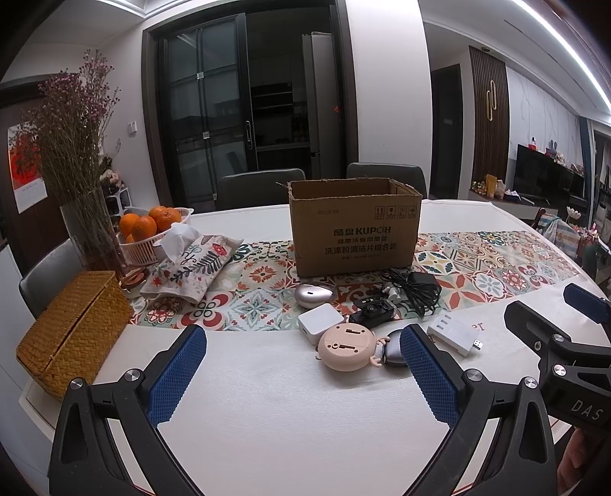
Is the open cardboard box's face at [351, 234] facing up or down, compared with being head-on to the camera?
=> down
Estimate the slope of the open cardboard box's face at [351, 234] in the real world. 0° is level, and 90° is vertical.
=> 90 degrees
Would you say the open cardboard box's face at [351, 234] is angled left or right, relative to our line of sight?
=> right
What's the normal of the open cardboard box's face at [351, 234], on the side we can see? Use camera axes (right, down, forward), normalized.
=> (0.09, 0.48, -0.87)
